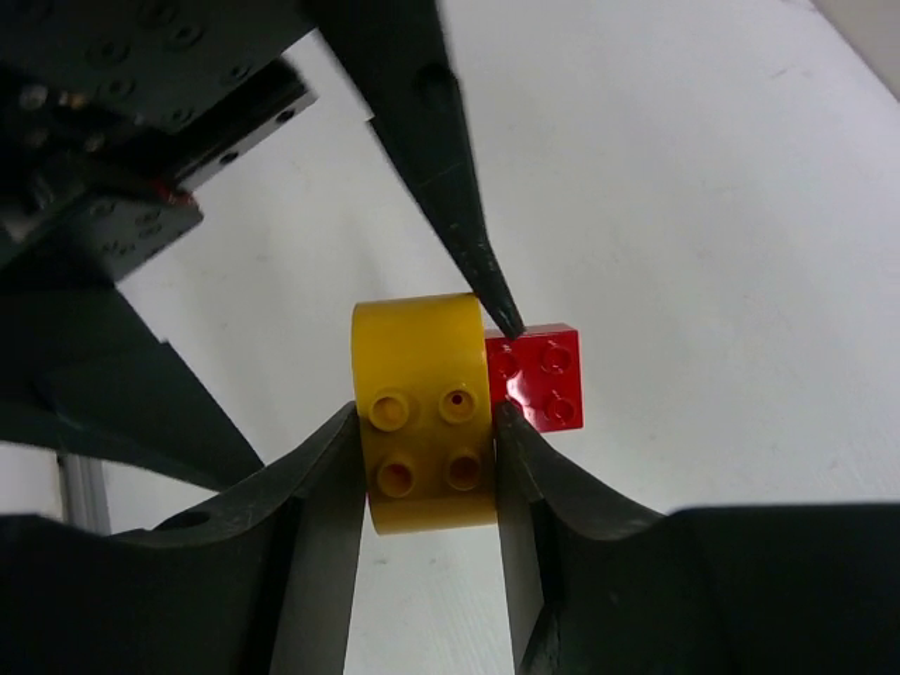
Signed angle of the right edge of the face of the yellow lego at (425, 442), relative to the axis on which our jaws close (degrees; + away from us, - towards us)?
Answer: 3
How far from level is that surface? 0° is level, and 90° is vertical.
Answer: 27 degrees.
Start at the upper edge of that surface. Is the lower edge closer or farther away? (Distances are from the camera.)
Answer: Farther away.
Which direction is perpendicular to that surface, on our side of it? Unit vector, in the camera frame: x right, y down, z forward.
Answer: x=0.04, y=0.10, z=-0.99
